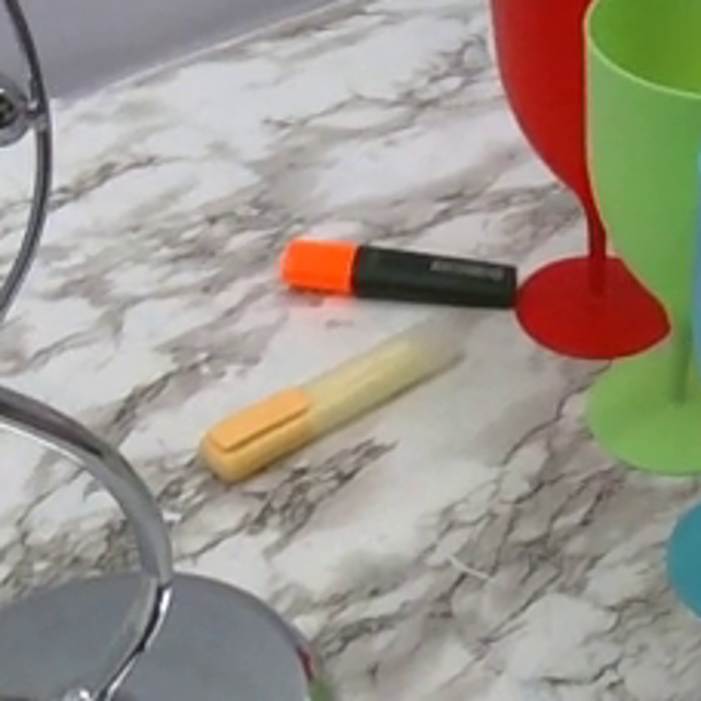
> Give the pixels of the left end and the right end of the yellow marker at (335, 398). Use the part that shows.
(206, 465) and (461, 333)
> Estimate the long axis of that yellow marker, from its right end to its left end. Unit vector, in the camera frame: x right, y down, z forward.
[-0.80, 0.41, -0.43]
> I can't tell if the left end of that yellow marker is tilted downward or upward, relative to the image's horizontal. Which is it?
Down
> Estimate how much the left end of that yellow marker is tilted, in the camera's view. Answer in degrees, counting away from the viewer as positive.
-24
